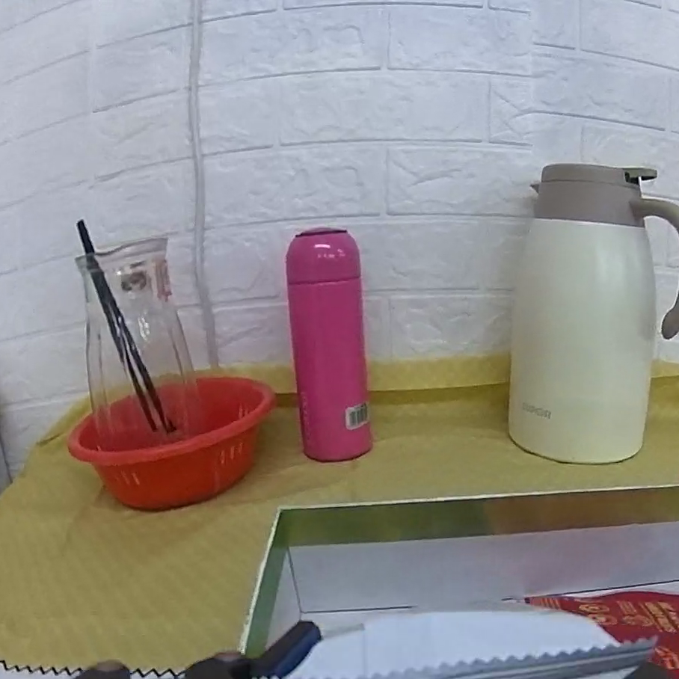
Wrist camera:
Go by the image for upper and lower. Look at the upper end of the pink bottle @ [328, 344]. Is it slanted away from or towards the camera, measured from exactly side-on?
towards
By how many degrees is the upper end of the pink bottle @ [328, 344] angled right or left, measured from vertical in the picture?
6 degrees left
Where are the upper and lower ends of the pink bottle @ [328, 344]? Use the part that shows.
[318, 228] and [341, 460]
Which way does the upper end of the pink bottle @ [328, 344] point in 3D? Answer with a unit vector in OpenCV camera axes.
[-0.10, -0.98, -0.17]
